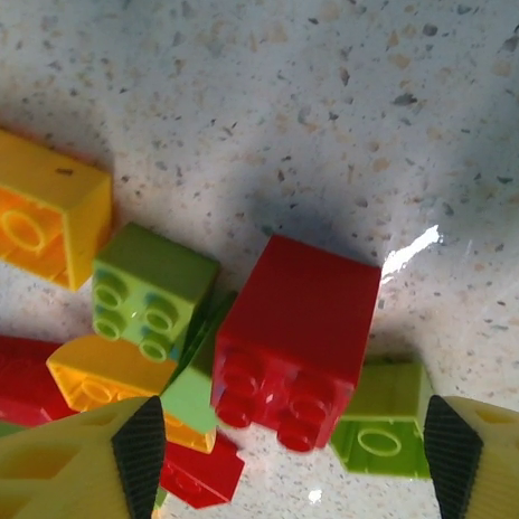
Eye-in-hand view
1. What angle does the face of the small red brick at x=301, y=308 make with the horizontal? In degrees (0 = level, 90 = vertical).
89 deg.
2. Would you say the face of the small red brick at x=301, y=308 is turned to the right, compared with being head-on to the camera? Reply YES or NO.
YES
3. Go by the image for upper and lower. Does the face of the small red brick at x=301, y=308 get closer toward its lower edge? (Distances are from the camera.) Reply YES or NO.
YES
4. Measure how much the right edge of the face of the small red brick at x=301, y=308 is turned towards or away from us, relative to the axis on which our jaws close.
10 deg away.
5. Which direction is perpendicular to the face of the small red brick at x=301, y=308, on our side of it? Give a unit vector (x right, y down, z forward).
(0.12, -0.72, -0.69)
